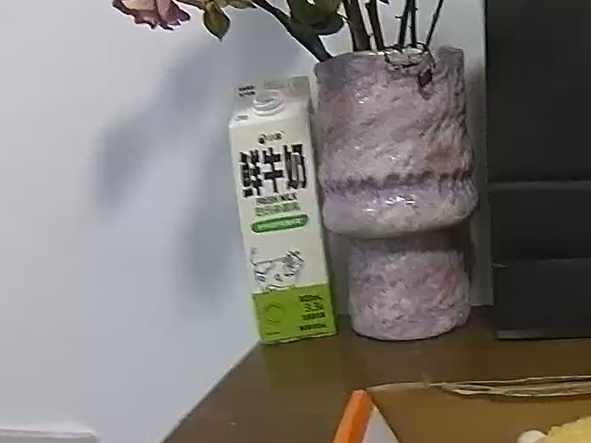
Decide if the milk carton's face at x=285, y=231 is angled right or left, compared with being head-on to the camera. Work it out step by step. Normal (right, down, forward): x=-0.14, y=0.14, z=-0.98
Result: Left.
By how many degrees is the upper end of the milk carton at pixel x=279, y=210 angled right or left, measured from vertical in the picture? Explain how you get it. Ends: upper x=267, y=79; lower x=298, y=341
Result: Left by 7 deg.
